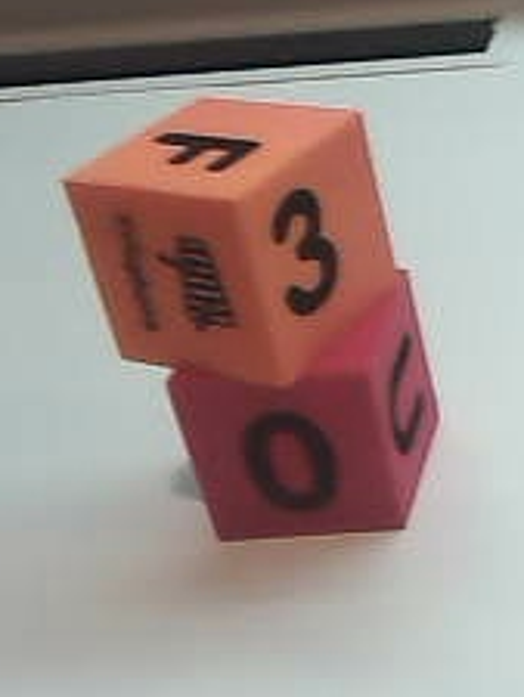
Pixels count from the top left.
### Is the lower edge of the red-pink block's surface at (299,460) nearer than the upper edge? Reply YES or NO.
NO

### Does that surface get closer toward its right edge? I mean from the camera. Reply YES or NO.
YES

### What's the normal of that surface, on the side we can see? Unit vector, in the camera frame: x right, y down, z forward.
(-0.26, 0.55, -0.80)

